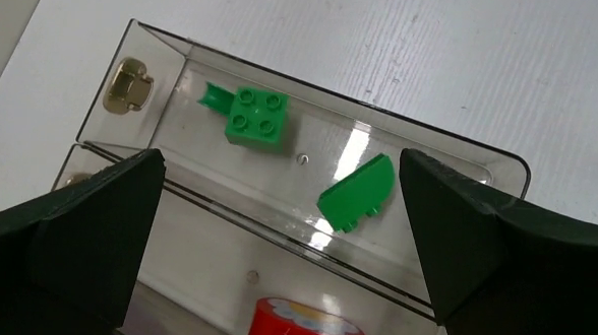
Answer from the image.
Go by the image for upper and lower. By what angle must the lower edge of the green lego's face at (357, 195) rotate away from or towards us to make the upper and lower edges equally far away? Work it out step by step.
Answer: Normal (right, down, forward): x=-0.14, y=0.02, z=-0.99
Result: Turn it towards us by 5°.
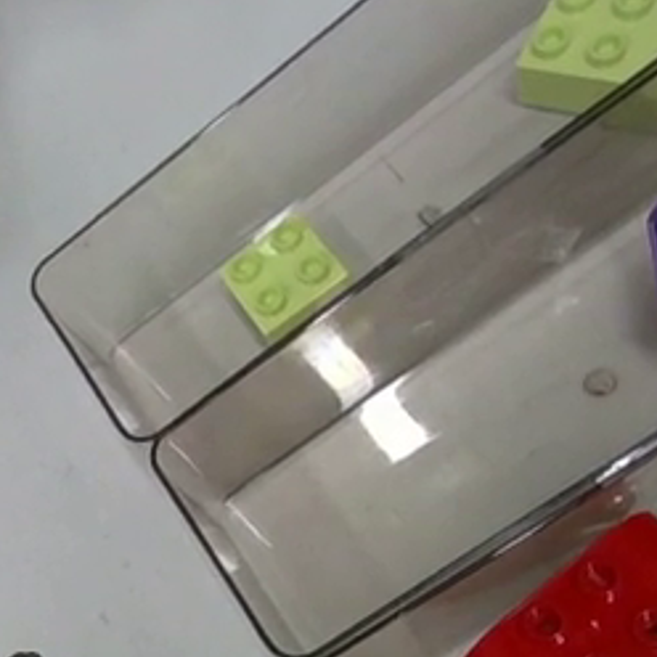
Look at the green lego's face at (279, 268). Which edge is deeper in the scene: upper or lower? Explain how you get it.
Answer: Normal (right, down, forward): x=-0.22, y=-0.42, z=-0.88
Result: The upper edge.
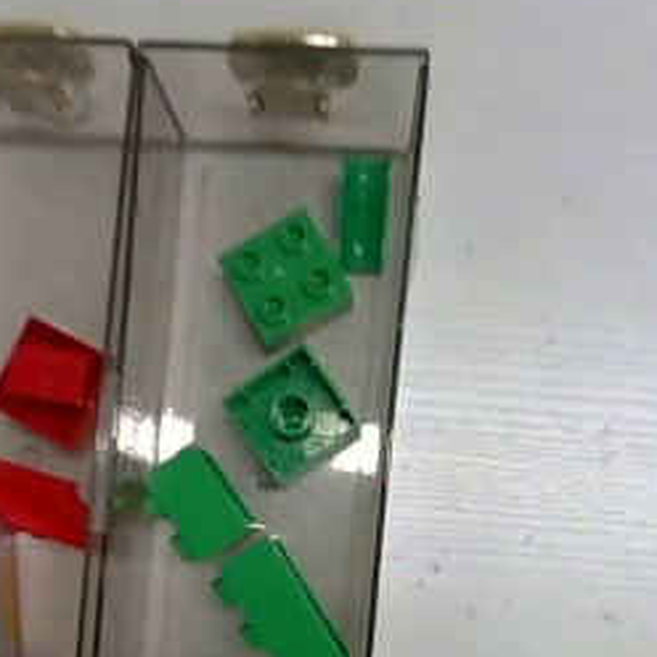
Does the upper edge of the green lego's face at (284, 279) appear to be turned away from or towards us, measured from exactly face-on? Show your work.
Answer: Normal (right, down, forward): x=-0.03, y=-0.20, z=-0.98
Result: Away from us.
